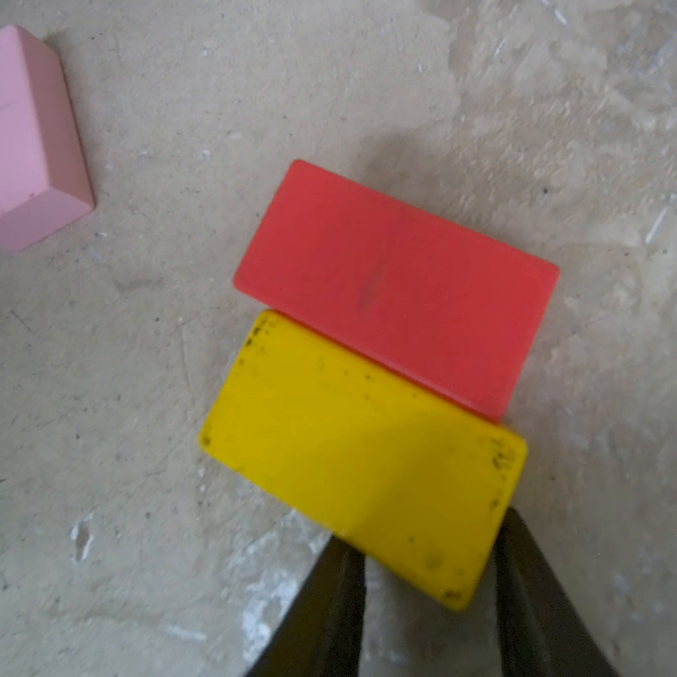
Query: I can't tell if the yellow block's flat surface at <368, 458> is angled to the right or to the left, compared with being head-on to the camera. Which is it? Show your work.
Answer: Normal (right, down, forward): x=-0.37, y=-0.09, z=-0.93
Result: left
